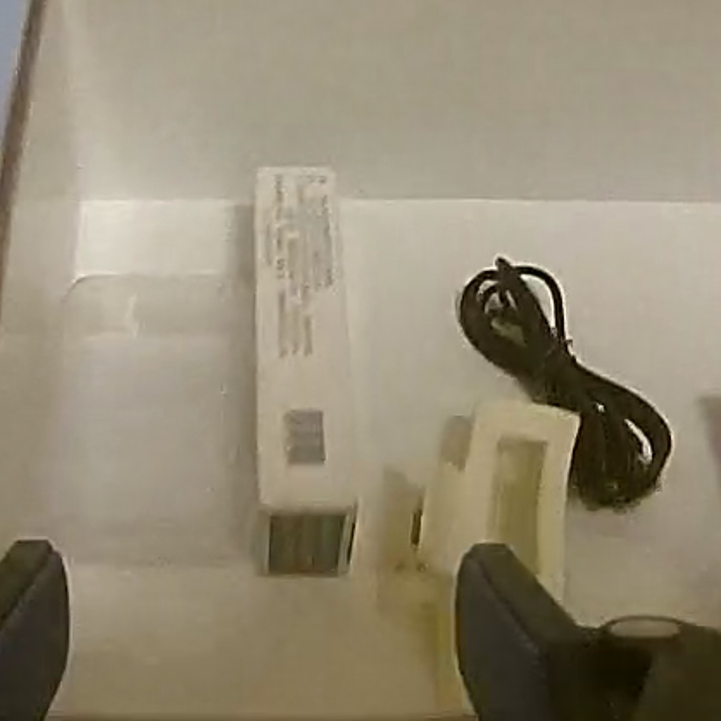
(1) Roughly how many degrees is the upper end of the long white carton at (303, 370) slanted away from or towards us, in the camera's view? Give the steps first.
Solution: Ends: upper (295, 167); lower (311, 574)
Axis, lower to upper (right, down, forward): [-0.06, -0.80, 0.59]
Result: 37 degrees away
